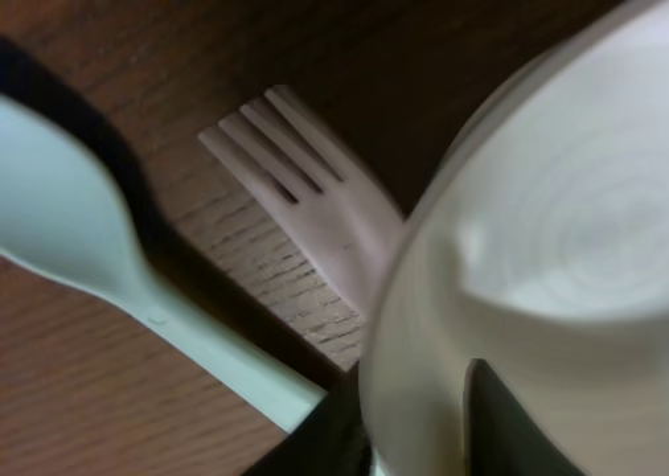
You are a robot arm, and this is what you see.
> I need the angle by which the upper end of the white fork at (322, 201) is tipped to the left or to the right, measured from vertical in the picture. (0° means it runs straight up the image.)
left by 39 deg
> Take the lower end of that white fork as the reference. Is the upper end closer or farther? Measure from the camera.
closer
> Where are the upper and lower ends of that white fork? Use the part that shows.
(242, 102) and (395, 291)
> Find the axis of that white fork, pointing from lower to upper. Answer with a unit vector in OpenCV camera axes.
(-0.61, -0.74, -0.29)
